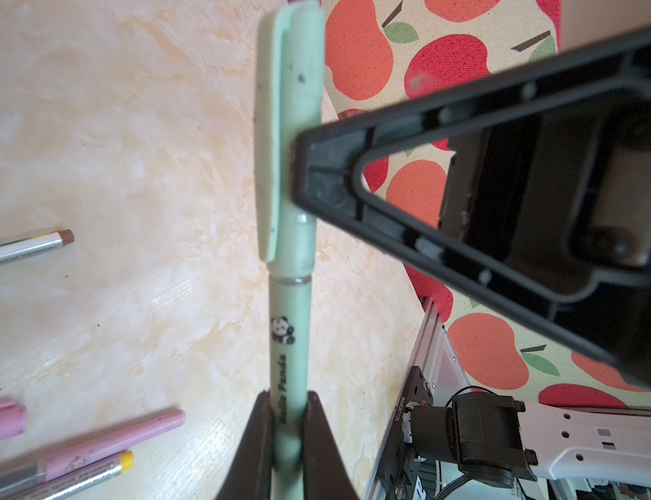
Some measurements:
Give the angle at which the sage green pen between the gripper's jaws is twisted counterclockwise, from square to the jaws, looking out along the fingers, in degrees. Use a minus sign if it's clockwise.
1
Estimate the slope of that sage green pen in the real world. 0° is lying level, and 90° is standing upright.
26 degrees.
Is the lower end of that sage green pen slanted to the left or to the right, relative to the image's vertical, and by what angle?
1 degree to the right.
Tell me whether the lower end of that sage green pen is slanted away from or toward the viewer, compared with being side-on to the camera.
Away from the viewer.
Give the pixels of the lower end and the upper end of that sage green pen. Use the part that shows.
(290, 499) and (278, 0)
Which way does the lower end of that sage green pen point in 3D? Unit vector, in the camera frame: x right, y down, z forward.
[-0.01, 0.97, 0.26]
